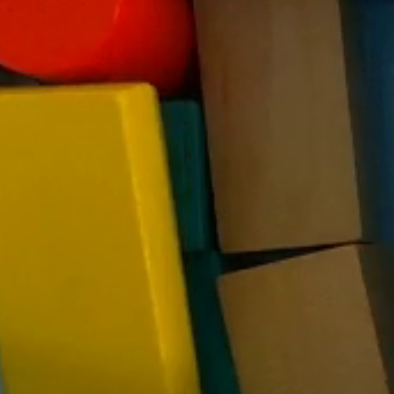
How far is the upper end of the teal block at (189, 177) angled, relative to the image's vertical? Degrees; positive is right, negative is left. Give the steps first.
Ends: upper (180, 99); lower (198, 253)
Result: -7
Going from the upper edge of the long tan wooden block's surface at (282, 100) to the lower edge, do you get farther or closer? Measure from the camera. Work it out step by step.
Normal (right, down, forward): (-0.29, -0.10, -0.95)
Result: closer
